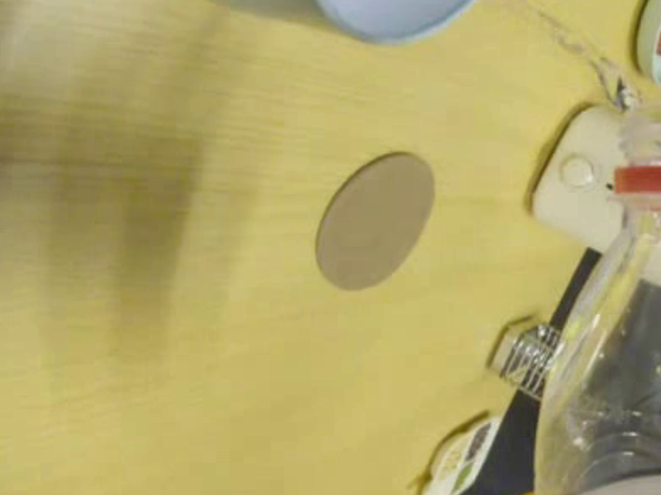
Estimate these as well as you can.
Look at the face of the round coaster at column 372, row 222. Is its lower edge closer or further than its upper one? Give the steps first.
Normal (right, down, forward): [0.58, 0.49, -0.65]
Result: Further.

